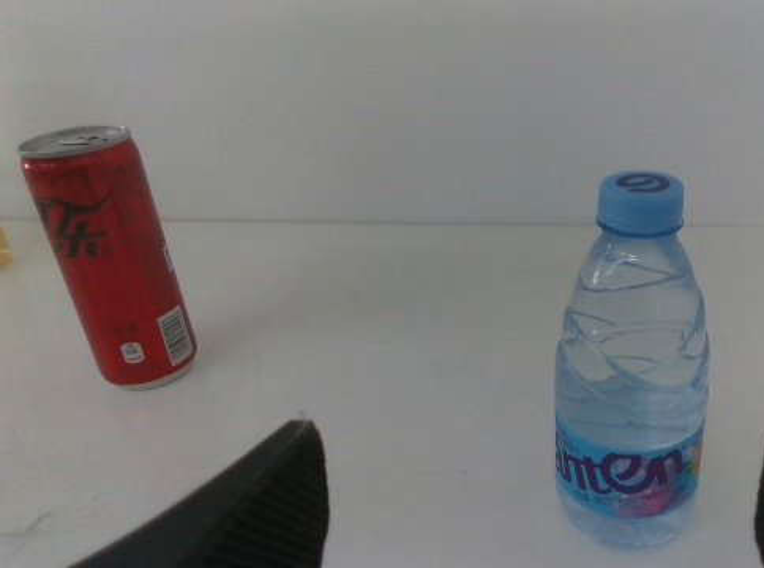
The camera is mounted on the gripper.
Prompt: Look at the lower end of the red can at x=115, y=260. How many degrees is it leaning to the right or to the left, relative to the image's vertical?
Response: Right by 19°

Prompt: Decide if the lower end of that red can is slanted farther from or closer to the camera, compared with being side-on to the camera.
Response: Farther

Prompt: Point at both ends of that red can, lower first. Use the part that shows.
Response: x=157, y=384 and x=70, y=129

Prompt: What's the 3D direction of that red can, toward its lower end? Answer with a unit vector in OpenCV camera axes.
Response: (0.14, 0.88, 0.45)

